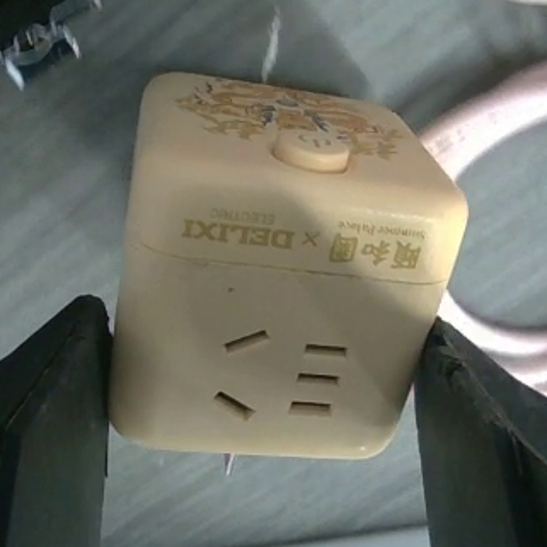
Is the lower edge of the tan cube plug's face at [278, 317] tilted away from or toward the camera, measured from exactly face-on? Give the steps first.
Normal (right, down, forward): [0.13, 0.49, -0.86]
Result: Away from the camera.
